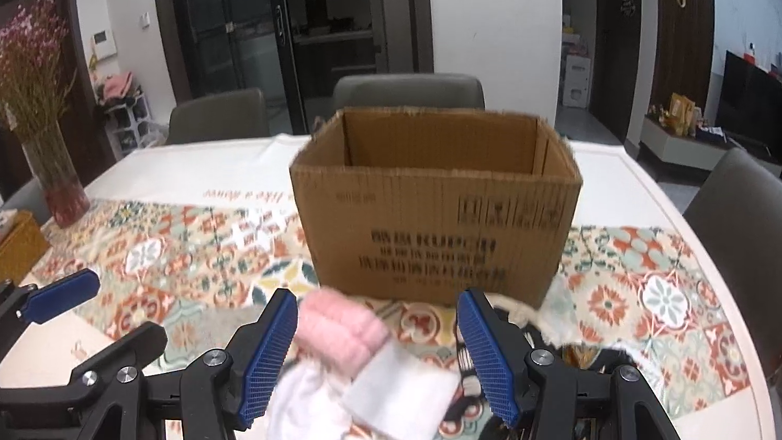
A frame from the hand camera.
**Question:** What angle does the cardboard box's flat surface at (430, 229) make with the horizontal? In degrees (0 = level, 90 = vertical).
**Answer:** 89 degrees

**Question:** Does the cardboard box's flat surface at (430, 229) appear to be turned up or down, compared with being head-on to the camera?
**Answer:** Down

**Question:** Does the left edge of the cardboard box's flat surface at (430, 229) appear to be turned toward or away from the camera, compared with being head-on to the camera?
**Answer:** Away from the camera

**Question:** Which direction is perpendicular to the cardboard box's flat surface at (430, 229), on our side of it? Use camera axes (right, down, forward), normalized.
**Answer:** [-0.21, 0.61, -0.76]

